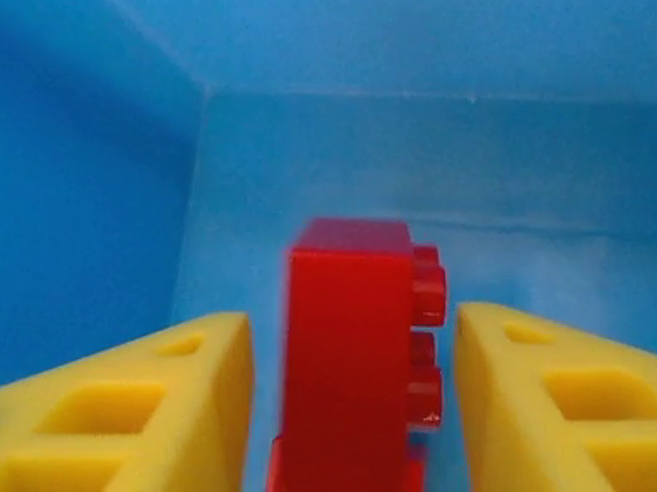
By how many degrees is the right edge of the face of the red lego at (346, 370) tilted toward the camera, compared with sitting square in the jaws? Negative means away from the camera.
3
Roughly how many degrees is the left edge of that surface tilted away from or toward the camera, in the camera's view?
4° away
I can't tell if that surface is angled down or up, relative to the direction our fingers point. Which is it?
Up
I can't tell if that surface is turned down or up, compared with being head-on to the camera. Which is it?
Down
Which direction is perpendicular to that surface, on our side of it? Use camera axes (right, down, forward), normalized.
x=-0.09, y=0.24, z=-0.97
